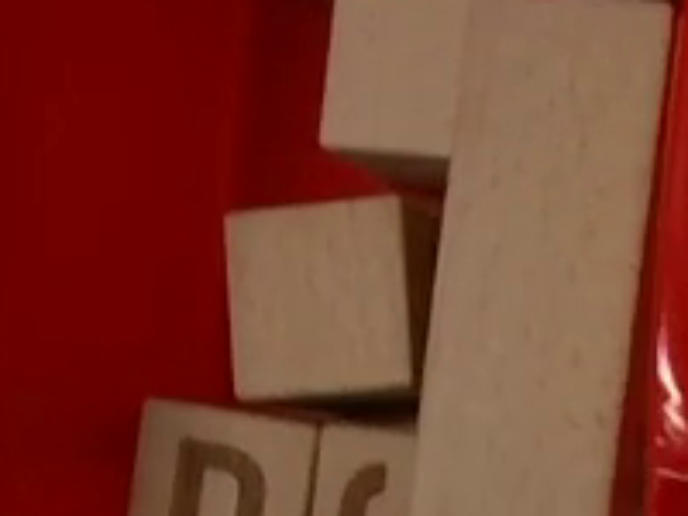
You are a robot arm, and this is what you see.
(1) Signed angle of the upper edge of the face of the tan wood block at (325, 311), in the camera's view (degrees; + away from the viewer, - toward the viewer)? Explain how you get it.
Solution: Normal (right, down, forward): (-0.47, -0.15, -0.87)
Result: 7
